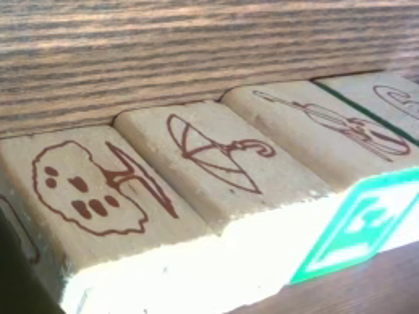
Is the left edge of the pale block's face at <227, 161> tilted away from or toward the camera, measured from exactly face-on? toward
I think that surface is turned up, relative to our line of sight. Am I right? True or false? true
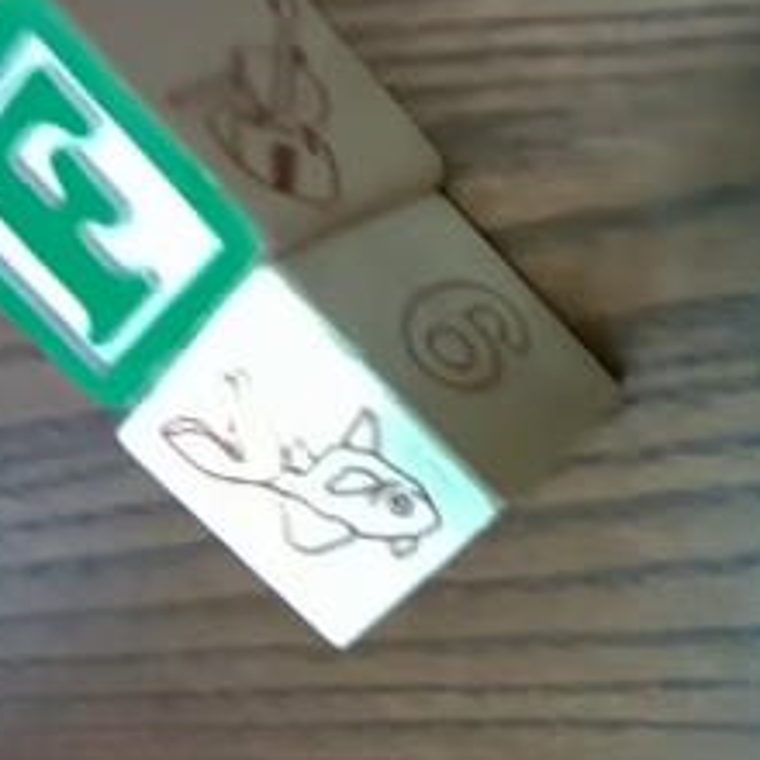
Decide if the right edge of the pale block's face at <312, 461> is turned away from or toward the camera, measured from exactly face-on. toward
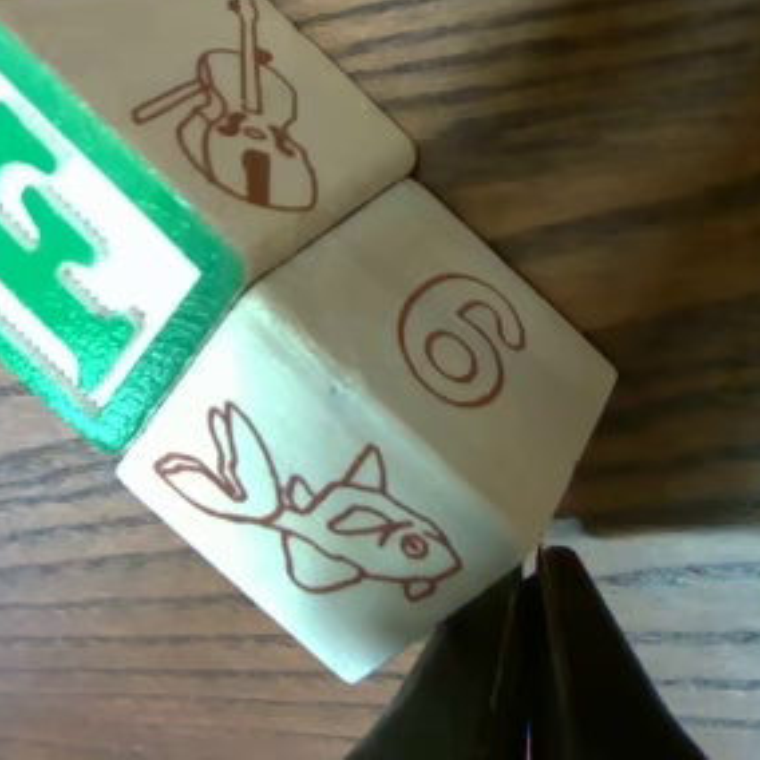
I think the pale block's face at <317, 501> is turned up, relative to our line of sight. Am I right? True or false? false
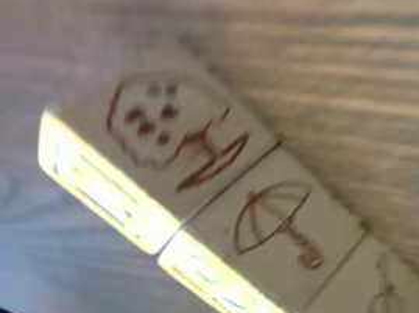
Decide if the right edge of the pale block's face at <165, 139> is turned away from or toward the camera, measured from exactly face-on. away
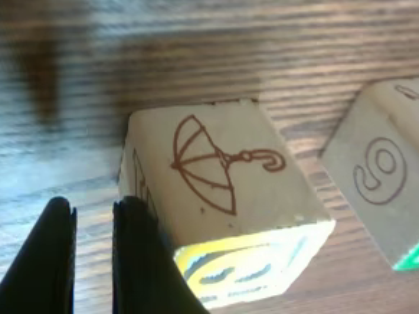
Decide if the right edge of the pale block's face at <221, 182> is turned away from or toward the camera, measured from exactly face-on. away
